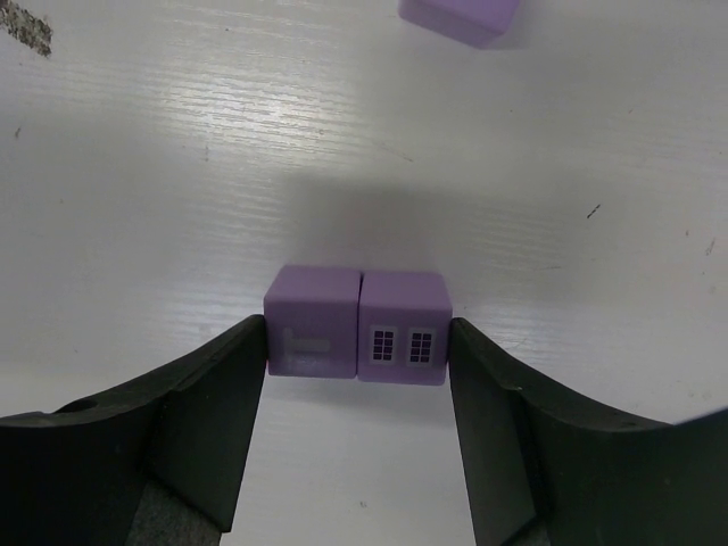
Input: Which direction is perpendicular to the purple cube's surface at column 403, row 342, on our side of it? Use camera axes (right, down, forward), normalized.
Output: [-0.02, 0.30, -0.95]
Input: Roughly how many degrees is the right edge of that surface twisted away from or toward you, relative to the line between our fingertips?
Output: 0°
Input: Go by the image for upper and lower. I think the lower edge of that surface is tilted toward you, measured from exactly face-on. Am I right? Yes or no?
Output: no
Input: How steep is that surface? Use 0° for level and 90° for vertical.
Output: 3°
